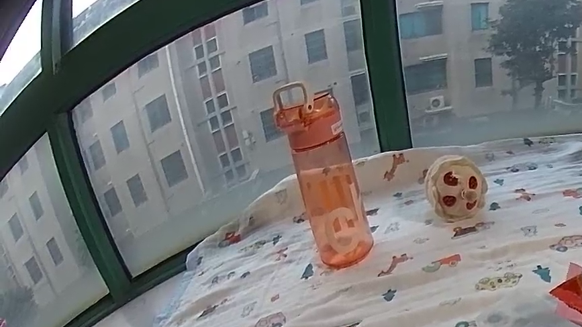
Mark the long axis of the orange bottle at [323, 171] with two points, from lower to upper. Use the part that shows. [355, 262] and [298, 79]
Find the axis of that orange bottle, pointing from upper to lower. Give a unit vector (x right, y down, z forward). x=0.36, y=0.91, z=0.21
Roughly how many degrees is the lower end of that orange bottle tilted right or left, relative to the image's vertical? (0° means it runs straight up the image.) 17 degrees right
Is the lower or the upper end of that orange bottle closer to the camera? upper
